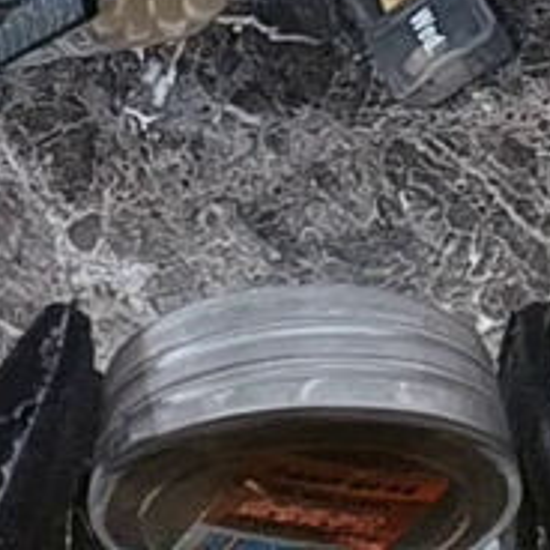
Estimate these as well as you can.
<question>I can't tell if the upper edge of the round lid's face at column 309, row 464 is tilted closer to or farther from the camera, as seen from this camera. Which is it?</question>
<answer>Closer to the camera.</answer>
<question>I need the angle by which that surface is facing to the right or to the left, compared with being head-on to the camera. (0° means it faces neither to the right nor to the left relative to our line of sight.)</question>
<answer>To the right by 3 degrees.</answer>
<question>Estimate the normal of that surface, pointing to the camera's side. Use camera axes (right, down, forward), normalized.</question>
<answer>x=0.00, y=0.65, z=-0.76</answer>
